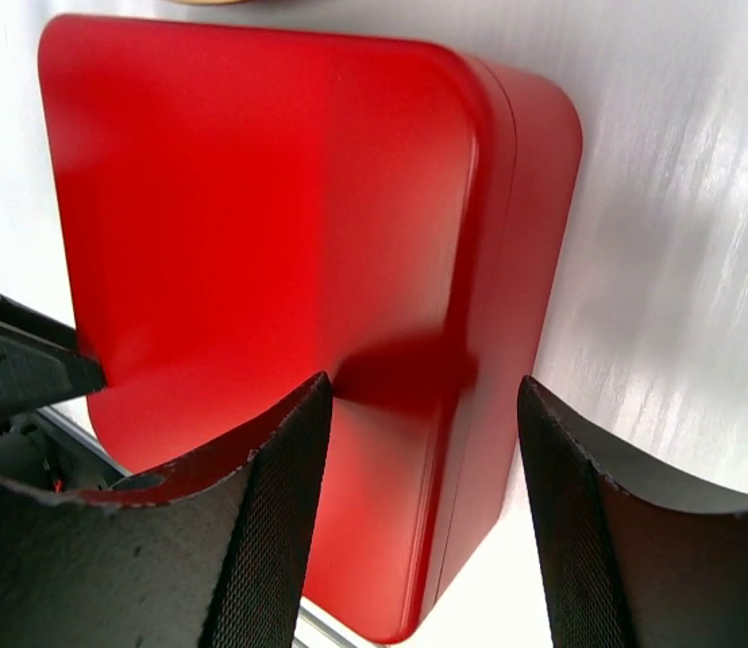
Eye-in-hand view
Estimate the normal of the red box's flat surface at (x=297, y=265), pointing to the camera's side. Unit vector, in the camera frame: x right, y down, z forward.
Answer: x=-0.60, y=0.27, z=-0.75
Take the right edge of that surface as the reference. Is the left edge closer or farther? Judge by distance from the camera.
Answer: farther
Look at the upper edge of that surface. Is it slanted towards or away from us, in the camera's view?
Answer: towards us
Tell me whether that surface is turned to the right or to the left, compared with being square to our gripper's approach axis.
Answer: to the left
